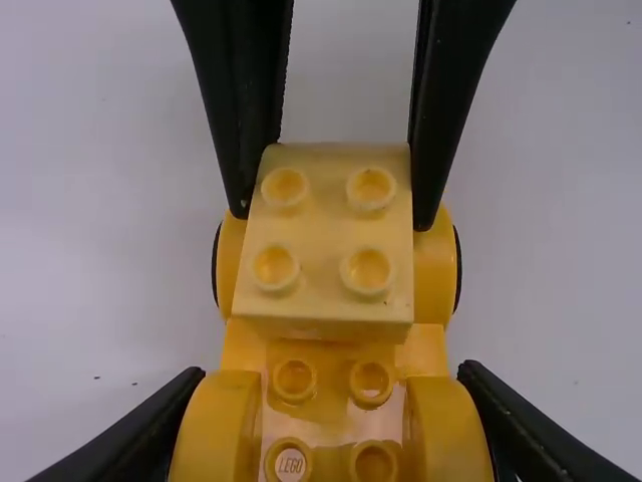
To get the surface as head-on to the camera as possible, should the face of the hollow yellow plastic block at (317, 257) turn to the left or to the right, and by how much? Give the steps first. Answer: Normal (right, down, forward): x=-0.05, y=-0.35, z=-0.94
Result: Turn it right by 4°.
